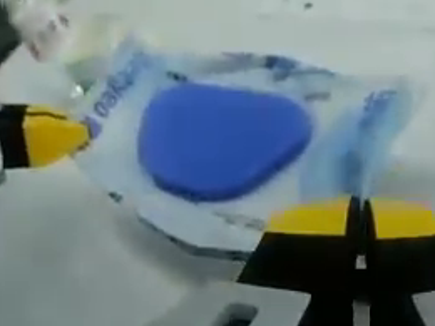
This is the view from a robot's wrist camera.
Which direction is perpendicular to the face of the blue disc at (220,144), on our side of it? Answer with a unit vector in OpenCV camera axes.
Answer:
[-0.47, -0.49, -0.73]
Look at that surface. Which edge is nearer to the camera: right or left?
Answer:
the right edge
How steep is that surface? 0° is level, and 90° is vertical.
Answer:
5°
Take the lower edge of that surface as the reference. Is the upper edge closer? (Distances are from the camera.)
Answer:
no
